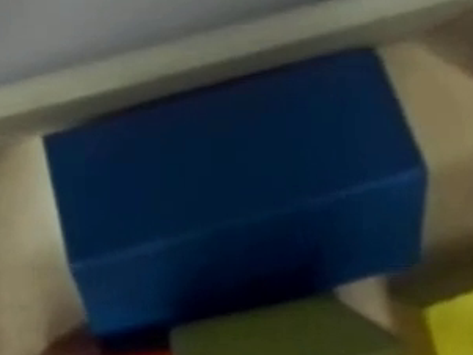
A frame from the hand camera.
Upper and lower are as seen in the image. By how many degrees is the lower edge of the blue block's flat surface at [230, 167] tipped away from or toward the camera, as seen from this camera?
33° toward
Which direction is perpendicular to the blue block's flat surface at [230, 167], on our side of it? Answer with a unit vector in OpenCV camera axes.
x=-0.06, y=-0.53, z=-0.85
